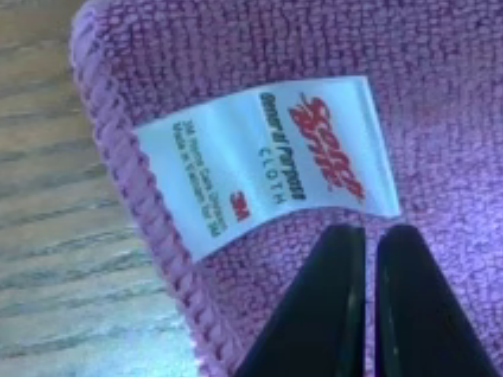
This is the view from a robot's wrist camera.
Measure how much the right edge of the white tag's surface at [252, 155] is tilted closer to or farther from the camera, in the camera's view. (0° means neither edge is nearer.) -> Farther from the camera by 3°.
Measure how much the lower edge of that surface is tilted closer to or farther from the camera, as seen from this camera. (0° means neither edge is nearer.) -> Farther from the camera by 7°.
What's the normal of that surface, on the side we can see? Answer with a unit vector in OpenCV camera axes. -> (0.04, 0.15, -0.99)
